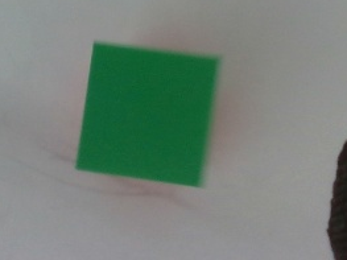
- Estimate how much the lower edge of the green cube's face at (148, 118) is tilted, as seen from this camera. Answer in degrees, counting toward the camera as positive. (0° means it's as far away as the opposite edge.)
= -2
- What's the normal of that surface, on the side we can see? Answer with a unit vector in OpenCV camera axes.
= x=0.01, y=0.05, z=-1.00
